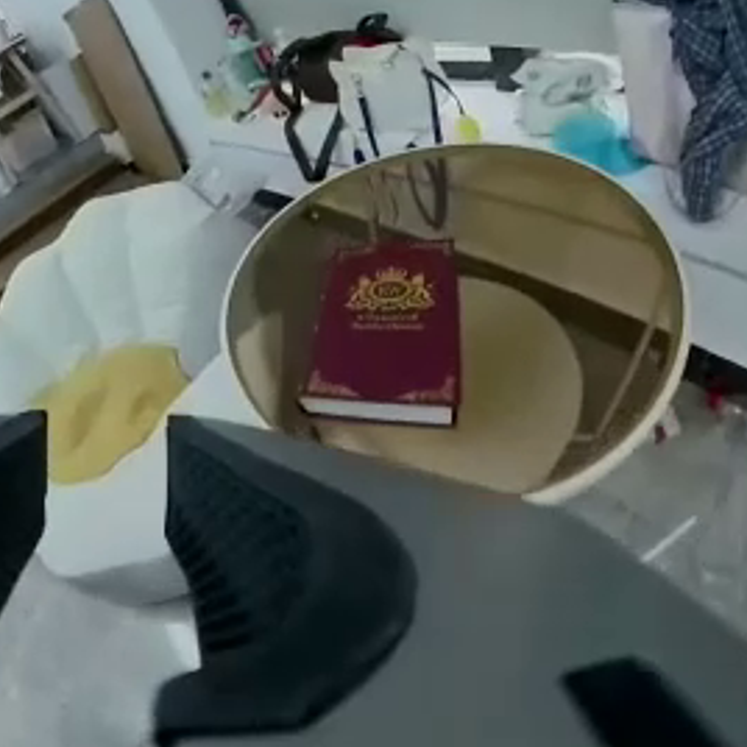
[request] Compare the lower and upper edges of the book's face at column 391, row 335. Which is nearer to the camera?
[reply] Lower.
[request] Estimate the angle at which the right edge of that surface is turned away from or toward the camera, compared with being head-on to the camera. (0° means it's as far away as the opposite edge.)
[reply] 6 degrees toward.
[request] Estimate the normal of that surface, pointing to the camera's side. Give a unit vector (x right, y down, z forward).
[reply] [-0.11, -0.51, -0.85]
